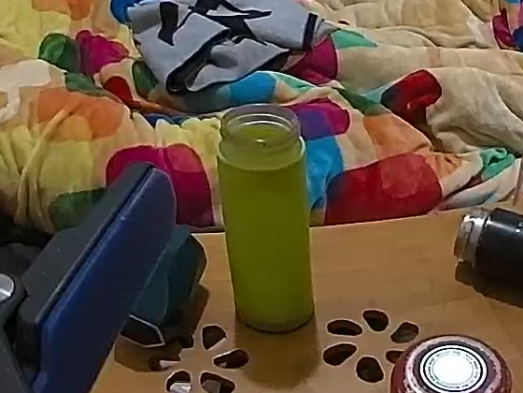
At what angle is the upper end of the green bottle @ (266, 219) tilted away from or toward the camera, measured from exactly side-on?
toward the camera by 38 degrees

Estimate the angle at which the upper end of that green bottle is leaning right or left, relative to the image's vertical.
left by 5 degrees

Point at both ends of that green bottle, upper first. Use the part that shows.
(259, 105) and (278, 332)

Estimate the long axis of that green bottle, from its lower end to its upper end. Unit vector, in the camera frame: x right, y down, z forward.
(-0.05, -0.83, -0.56)

